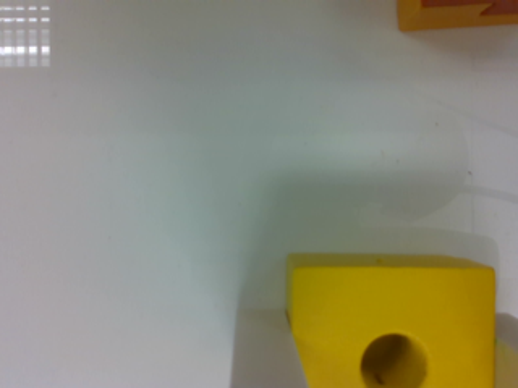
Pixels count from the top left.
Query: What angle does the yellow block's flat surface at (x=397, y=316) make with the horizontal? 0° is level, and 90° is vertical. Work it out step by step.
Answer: Normal (right, down, forward): (-0.01, 0.00, -1.00)
Up: (0.01, 0.02, -1.00)
Result: 2 deg.
